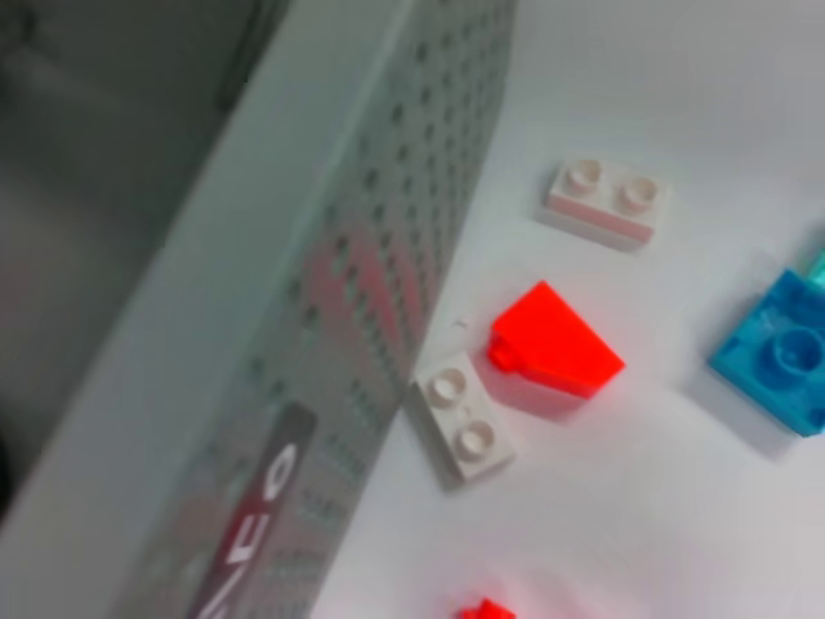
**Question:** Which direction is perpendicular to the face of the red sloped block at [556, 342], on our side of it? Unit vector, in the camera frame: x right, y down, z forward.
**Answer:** (-0.07, -0.25, -0.97)

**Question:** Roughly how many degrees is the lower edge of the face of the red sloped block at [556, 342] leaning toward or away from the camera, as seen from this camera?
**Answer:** Toward the camera by 12 degrees.

